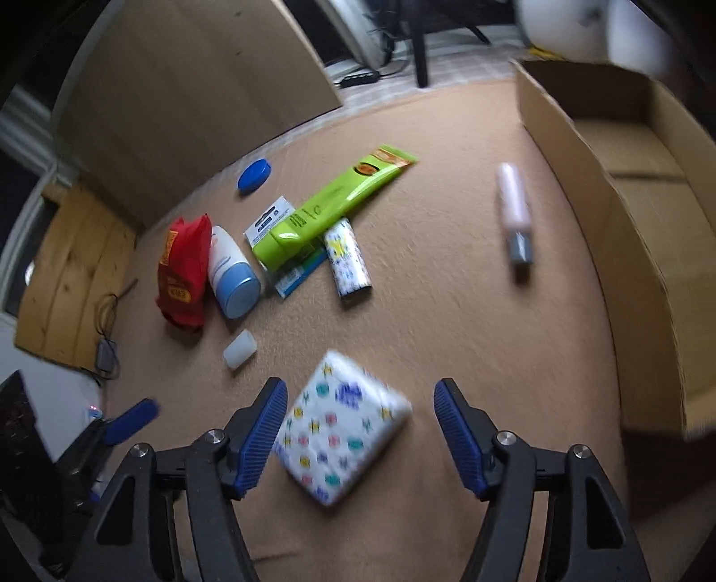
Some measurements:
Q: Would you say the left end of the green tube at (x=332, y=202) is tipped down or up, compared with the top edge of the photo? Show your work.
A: Ends: left (x=261, y=263); right (x=408, y=147)
Result: down
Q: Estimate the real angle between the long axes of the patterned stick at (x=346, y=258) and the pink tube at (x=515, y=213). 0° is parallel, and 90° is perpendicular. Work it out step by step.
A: Ends: upper (x=335, y=220); lower (x=357, y=297)
Axis, lower to upper (right, down, forward): x=-0.24, y=-0.82, z=0.51
Other ends: upper (x=505, y=162); lower (x=522, y=265)
Other axis, lower to upper: x=0.09, y=-0.96, z=0.25
Result: 26°
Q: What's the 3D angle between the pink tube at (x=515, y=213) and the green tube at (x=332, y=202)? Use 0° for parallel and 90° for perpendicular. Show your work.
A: Ends: upper (x=505, y=162); lower (x=522, y=265)
Axis, lower to upper (right, down, forward): x=0.09, y=-0.96, z=0.25
Other ends: right (x=408, y=147); left (x=261, y=263)
Other axis, left to right: x=0.73, y=-0.67, z=0.14
Result: 42°
